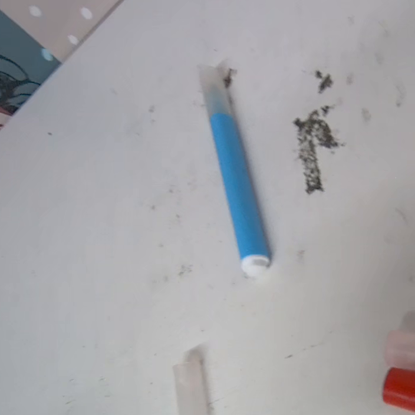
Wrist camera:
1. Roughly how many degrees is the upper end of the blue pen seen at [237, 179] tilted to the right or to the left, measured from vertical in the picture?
to the left by 14°
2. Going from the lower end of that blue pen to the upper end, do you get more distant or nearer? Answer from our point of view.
more distant
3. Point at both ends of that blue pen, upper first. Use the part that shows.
[208, 64] and [260, 274]
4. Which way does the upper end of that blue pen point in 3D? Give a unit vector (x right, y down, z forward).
x=-0.15, y=-0.77, z=0.62
